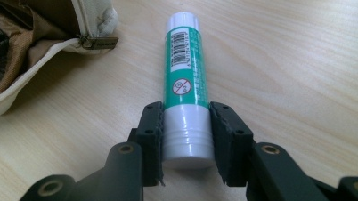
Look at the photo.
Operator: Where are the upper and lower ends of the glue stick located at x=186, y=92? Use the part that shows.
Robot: x=184, y=11 and x=187, y=168
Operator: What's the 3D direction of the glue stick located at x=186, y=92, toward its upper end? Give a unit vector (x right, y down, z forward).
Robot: (0.00, -0.87, 0.50)
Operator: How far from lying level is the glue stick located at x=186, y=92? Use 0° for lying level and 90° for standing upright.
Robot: 1 degree
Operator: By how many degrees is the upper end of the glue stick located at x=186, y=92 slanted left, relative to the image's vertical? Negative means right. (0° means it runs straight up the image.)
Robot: 1
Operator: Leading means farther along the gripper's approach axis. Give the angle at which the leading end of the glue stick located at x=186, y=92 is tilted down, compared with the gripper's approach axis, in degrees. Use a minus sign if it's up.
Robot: -44
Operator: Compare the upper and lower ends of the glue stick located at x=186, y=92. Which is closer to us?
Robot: lower
